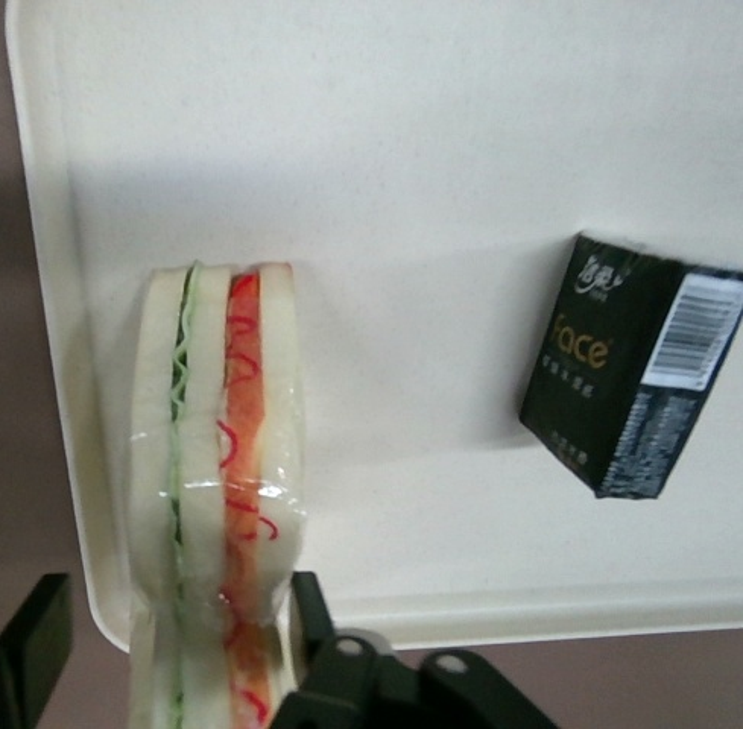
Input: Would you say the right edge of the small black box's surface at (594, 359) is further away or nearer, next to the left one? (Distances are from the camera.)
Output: Nearer
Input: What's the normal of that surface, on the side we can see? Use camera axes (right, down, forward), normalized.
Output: [-0.95, -0.09, -0.29]
